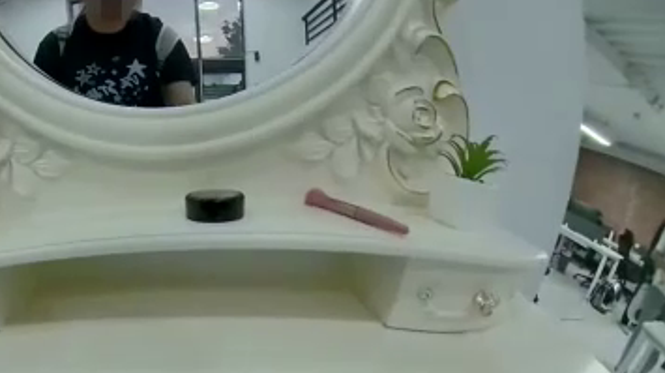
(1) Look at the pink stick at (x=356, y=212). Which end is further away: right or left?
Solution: Left
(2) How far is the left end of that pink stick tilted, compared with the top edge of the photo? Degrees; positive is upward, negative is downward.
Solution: 20
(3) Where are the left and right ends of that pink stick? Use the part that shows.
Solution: (x=305, y=195) and (x=407, y=233)
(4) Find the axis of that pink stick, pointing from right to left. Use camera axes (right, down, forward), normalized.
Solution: [-0.66, -0.18, 0.73]
